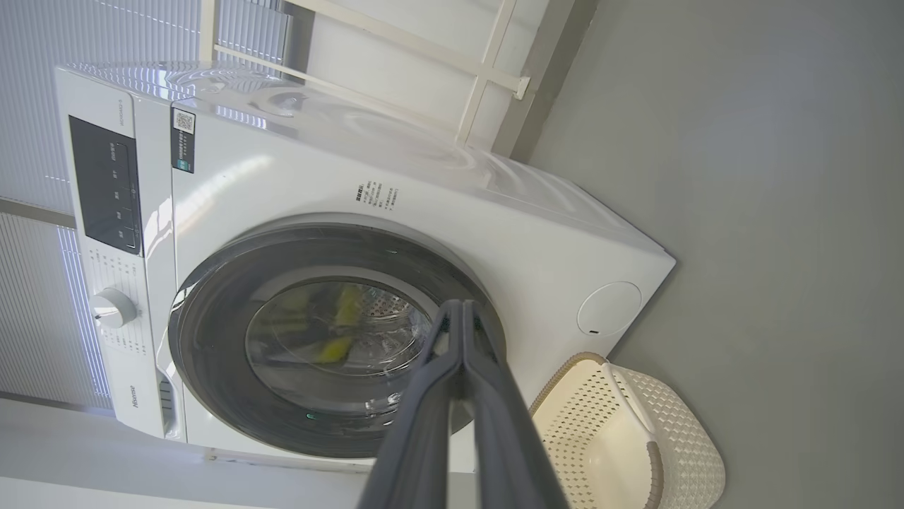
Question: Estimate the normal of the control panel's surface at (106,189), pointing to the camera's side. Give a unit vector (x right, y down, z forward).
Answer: (0.01, 0.45, -0.89)

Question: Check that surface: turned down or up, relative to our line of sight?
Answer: Down.

